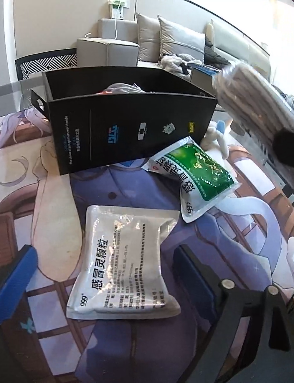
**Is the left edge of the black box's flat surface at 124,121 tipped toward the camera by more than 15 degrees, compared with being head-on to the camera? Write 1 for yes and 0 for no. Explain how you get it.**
Normal (right, down, forward): (0.46, 0.73, -0.51)
Result: 1

